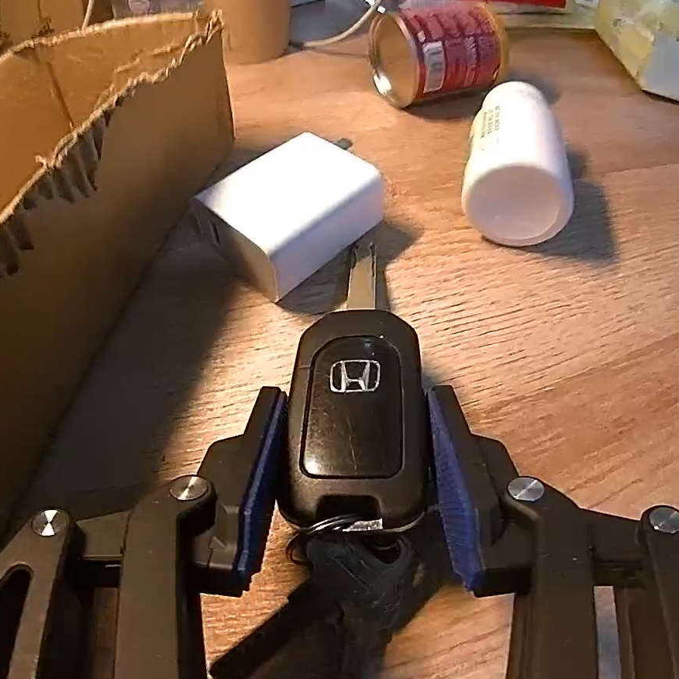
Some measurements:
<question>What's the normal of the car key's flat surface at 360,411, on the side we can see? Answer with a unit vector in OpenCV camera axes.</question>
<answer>(-0.10, -0.61, -0.79)</answer>
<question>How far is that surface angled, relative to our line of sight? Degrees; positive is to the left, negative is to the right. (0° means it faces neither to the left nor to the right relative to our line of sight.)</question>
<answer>4</answer>
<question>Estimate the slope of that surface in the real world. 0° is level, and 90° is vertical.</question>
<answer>6°</answer>
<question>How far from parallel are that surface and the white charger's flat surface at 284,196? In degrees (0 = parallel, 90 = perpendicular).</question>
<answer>6°</answer>
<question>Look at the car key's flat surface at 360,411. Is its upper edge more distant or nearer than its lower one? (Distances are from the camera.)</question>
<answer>More distant</answer>
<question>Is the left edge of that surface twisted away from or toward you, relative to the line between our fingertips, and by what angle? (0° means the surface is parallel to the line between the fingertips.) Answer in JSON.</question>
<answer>{"direction": "away", "degrees": 4}</answer>
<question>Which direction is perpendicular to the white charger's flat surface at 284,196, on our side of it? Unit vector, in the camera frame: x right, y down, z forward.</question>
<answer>(-0.02, -0.54, -0.84)</answer>
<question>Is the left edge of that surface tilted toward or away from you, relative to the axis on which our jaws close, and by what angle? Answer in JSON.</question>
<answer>{"direction": "none", "degrees": 0}</answer>
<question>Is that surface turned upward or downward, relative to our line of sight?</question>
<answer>Up</answer>
